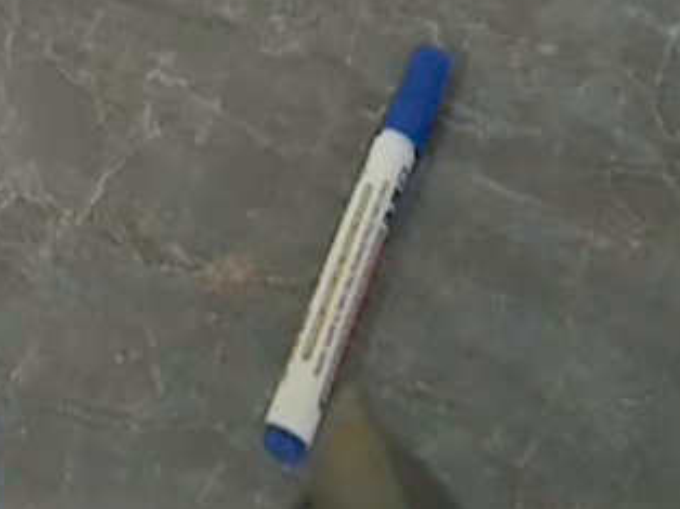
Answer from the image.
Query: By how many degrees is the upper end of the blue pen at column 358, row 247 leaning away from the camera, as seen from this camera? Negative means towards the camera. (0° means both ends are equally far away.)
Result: 23
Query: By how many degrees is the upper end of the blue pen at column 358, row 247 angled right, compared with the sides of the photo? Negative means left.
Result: 21
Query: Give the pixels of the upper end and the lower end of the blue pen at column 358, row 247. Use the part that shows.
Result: column 436, row 47 and column 276, row 457
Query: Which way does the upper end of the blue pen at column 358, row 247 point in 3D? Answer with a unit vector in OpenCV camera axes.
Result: x=0.40, y=-0.84, z=0.37
